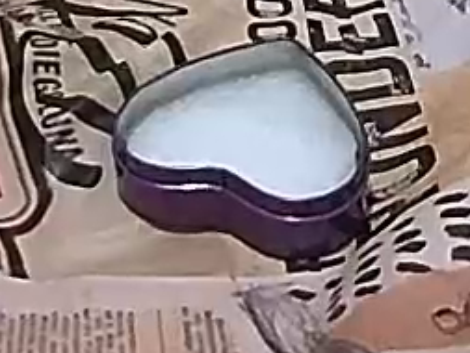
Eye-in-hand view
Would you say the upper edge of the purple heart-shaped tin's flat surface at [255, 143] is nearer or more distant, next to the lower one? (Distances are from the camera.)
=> More distant
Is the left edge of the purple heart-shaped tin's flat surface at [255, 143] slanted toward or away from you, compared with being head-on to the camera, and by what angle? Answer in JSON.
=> {"direction": "away", "degrees": 7}
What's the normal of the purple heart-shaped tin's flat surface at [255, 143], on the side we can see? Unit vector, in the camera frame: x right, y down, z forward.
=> (-0.09, -0.70, -0.71)
